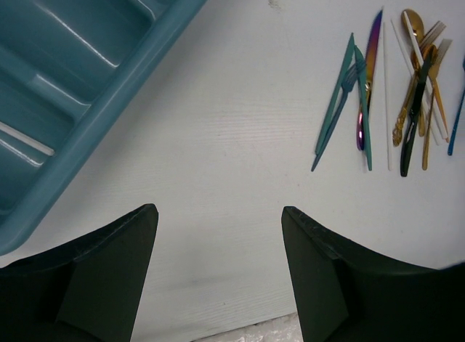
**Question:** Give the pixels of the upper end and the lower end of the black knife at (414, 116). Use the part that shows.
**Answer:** (428, 50) and (401, 176)

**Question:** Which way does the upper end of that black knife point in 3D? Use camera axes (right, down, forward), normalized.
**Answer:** x=0.16, y=-0.98, z=-0.06

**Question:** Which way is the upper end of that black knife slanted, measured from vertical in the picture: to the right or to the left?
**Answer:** Right.

